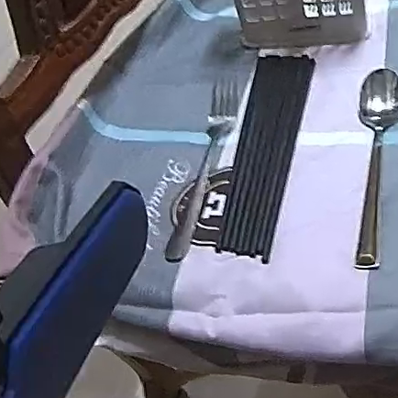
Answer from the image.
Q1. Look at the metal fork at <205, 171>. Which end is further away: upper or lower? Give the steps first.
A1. Ends: lower <177, 263>; upper <236, 78>
Axis, upper to lower (right, down, forward): [-0.24, 0.74, -0.63]
Result: The upper end.

